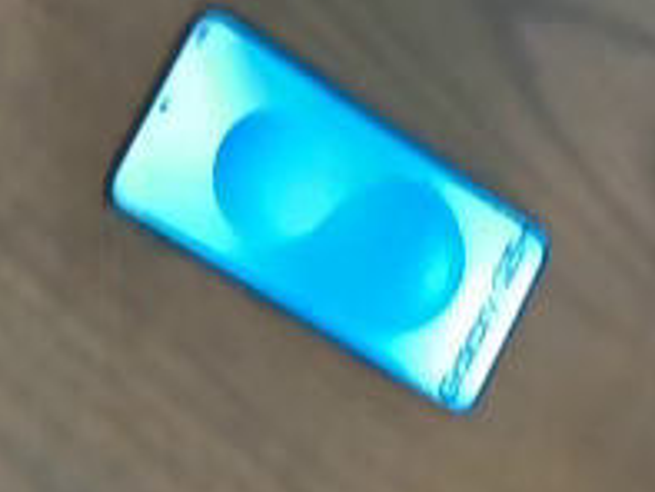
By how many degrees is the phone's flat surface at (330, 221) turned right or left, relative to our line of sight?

Right by 25 deg.

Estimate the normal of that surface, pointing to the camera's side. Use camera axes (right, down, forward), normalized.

[0.42, -0.07, -0.91]

